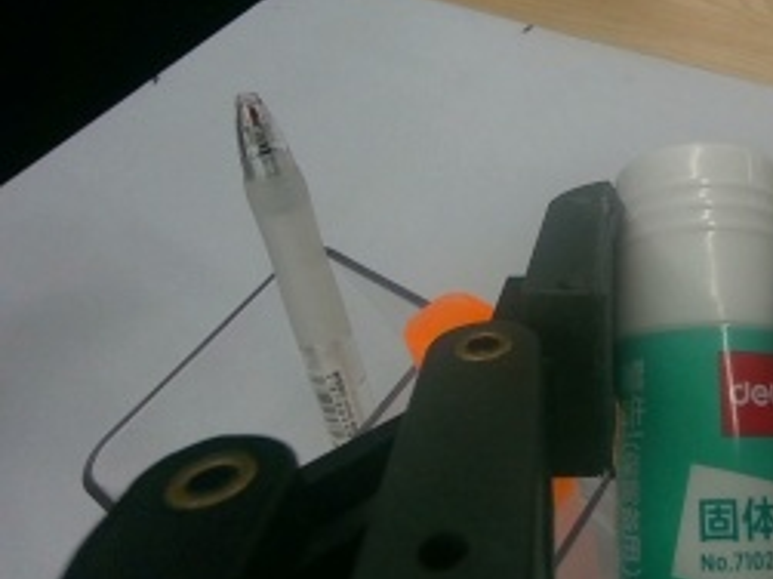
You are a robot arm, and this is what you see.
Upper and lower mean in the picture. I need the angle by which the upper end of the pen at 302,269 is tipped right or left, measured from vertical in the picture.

Left by 18°

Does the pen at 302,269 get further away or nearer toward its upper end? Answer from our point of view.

Nearer

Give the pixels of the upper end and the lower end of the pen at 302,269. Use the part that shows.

244,93 and 357,436

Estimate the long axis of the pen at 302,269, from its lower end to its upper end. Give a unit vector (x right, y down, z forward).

x=-0.25, y=-0.91, z=-0.33

